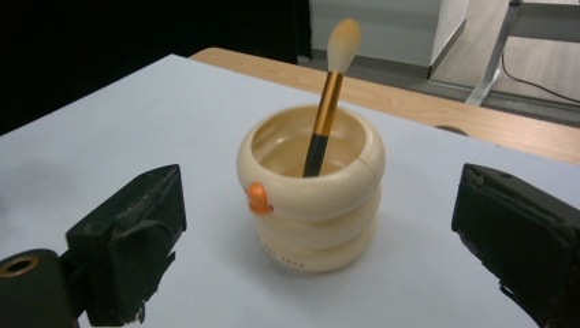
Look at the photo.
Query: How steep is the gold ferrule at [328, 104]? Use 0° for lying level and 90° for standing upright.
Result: 55°
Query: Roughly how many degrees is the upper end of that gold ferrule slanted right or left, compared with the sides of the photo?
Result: 15° right
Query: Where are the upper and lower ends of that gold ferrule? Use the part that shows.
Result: [336, 72] and [320, 135]
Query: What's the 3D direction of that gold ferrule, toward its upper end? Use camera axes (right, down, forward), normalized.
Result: x=0.23, y=-0.94, z=-0.24
